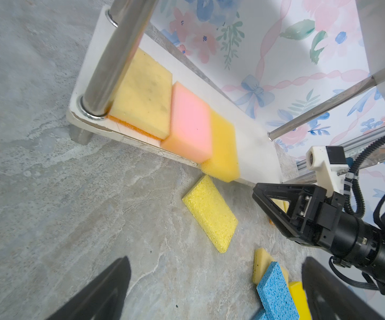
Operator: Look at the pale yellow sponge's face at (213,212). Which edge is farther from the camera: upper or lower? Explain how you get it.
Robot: Normal (right, down, forward): x=0.61, y=-0.38, z=-0.69
Result: the upper edge
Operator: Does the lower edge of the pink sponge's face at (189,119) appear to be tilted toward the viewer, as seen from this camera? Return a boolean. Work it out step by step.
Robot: Normal (right, down, forward): x=0.61, y=-0.39, z=-0.69
Result: true
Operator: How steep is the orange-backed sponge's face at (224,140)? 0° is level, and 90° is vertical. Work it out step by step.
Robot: Normal (right, down, forward): x=0.63, y=-0.38, z=-0.67
Up: x=0.63, y=-0.39, z=-0.68
Result: 0°
